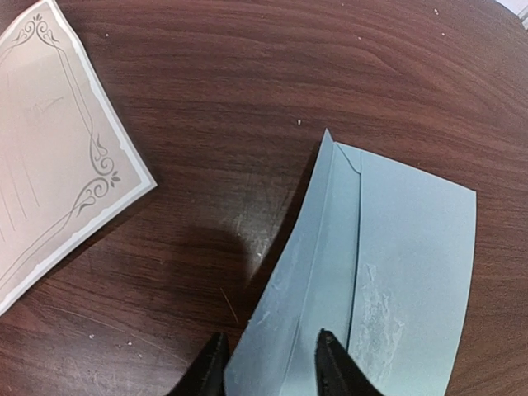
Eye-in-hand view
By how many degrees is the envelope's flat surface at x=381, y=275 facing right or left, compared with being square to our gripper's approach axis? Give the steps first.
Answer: Normal (right, down, forward): x=0.11, y=-0.21, z=-0.97
Fingers: x=0.02, y=-0.41, z=0.91
Result: 10° right.
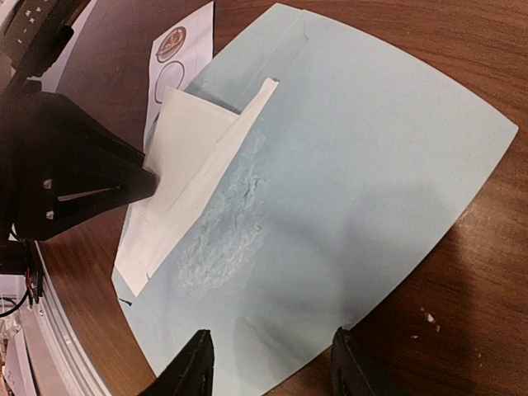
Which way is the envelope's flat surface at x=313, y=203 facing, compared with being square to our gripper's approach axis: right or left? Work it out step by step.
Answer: Normal (right, down, forward): x=-0.55, y=-0.13, z=-0.83
Fingers: x=0.02, y=-0.41, z=0.91
Result: Left.
